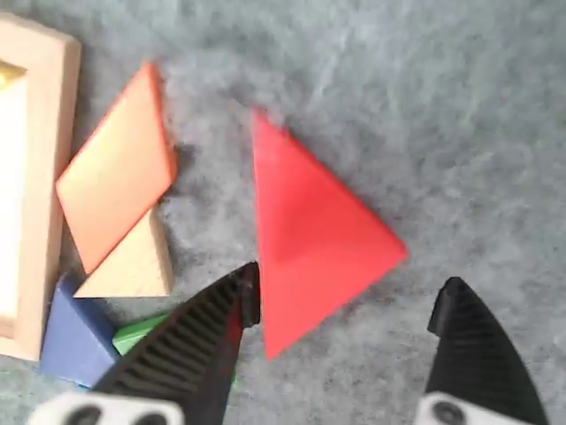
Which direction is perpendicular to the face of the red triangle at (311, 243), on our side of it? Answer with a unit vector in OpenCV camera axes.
[-0.04, 0.40, -0.92]
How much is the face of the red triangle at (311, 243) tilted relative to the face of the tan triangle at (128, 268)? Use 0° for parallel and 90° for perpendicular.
2°
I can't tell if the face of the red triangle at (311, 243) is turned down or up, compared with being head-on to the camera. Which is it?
Down
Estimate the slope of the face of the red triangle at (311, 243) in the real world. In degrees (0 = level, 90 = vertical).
3°
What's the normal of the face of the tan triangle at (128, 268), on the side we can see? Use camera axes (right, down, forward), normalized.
[-0.05, 0.42, -0.90]
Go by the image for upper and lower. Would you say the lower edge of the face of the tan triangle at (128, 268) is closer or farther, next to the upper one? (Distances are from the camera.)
Farther
